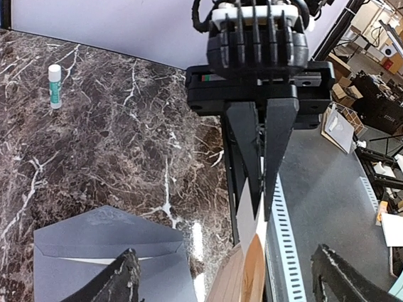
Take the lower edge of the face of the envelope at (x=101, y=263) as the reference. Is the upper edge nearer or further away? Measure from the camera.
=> Further away.
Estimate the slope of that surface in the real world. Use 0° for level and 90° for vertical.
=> 1 degree.
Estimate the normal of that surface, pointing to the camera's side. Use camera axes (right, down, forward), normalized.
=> x=0.33, y=-0.61, z=-0.72
